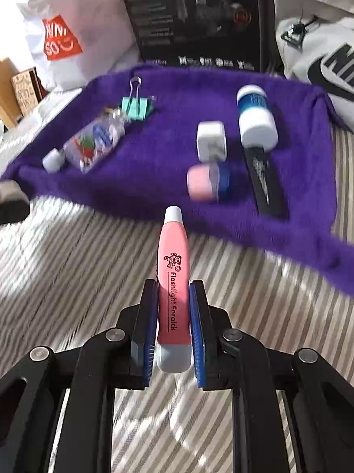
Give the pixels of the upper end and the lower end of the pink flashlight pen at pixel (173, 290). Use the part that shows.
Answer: (172, 206) and (175, 373)
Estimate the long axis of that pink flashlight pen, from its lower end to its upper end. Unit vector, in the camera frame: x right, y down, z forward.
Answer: [-0.02, -0.87, 0.49]
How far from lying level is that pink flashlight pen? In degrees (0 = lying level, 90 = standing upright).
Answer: 1°
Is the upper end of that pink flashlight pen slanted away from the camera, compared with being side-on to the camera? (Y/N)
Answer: Y
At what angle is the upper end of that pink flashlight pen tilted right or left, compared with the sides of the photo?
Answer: left by 1°
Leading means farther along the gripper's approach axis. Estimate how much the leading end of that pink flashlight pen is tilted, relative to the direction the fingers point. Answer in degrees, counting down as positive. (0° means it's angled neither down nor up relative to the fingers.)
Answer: -43
